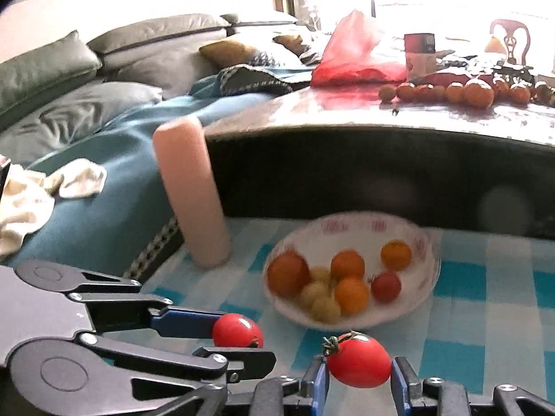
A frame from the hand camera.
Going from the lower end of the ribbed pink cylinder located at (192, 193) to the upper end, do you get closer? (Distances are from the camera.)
Yes
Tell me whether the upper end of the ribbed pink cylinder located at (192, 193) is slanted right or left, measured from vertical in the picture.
Left
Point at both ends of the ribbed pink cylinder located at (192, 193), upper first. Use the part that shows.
(175, 119) and (215, 266)
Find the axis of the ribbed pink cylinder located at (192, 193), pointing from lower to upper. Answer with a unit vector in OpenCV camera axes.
x=-0.15, y=-0.88, z=-0.45
